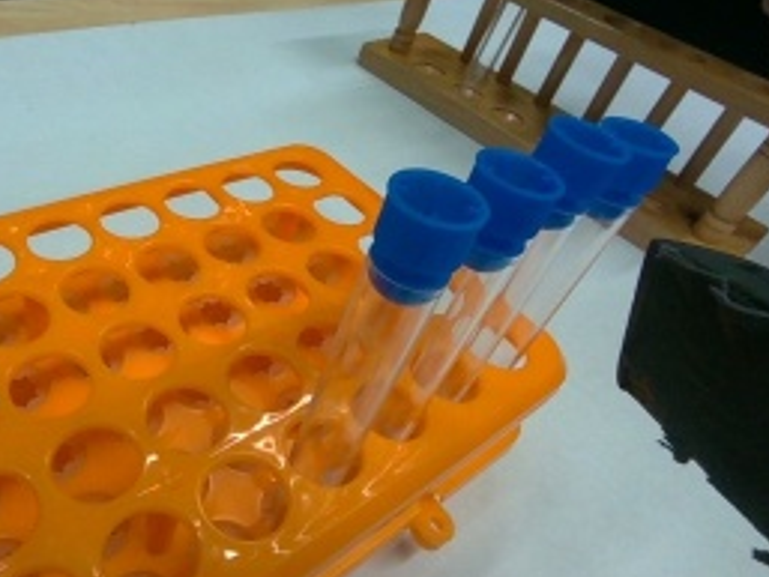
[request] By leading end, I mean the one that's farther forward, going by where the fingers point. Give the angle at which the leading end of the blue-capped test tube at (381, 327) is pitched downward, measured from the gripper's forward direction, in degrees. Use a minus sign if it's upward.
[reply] 67
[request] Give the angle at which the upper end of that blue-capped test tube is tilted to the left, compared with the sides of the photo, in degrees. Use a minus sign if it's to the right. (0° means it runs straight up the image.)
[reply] -25
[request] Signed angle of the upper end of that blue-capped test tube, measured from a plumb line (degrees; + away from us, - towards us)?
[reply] -1
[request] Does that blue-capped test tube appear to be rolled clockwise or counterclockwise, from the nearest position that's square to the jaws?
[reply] CW
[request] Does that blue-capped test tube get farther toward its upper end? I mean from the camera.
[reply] No
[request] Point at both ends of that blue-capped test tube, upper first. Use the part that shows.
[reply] (451, 177) and (310, 479)
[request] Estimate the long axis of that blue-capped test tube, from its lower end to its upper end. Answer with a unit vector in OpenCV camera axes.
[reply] [0.31, -0.70, -0.65]
